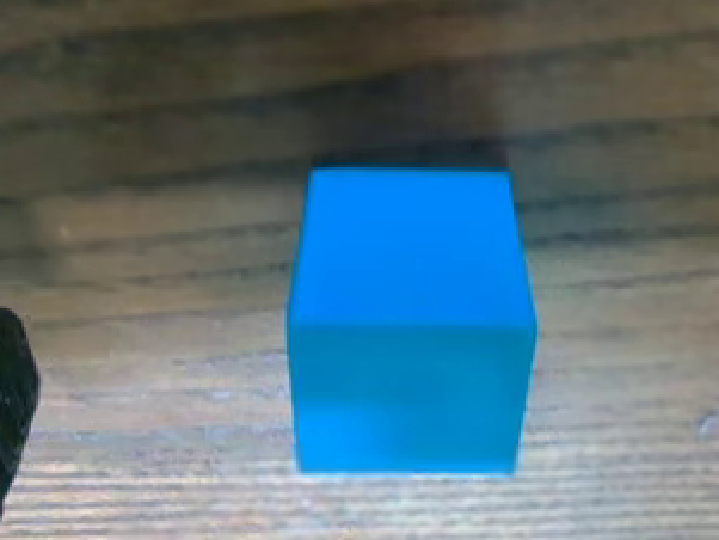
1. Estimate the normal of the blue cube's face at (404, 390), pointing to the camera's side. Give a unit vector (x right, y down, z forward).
x=-0.06, y=0.63, z=-0.78
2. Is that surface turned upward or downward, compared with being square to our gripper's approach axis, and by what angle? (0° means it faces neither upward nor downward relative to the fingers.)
0 deg
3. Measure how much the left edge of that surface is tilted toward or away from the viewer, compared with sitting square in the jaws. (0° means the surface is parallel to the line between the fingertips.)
toward by 1 deg
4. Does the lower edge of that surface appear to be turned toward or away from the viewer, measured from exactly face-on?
away
